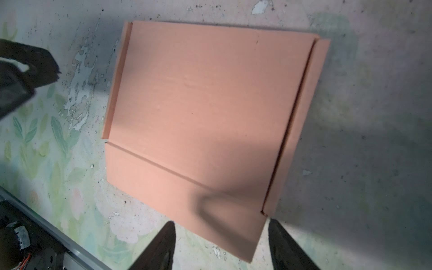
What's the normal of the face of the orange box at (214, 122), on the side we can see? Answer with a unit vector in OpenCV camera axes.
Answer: [-0.35, -0.03, -0.94]
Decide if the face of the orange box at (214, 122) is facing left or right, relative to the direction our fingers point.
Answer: left
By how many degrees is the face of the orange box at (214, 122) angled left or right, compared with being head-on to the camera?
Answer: 21° left
